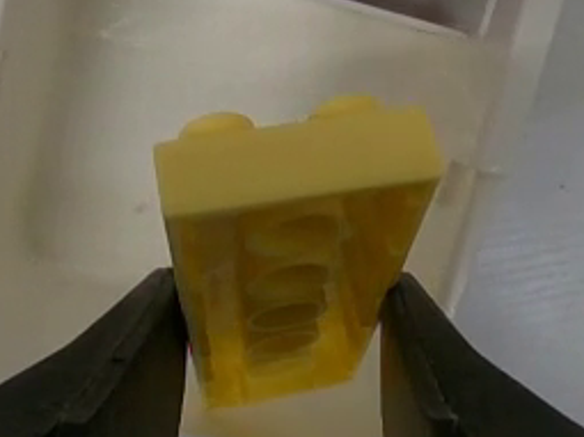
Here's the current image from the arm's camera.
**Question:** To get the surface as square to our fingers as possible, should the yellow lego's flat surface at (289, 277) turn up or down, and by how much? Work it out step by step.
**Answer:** Normal (right, down, forward): (0.18, 0.89, -0.42)
Fingers: (0.03, -0.79, 0.61)
Result: Turn it up by 13 deg

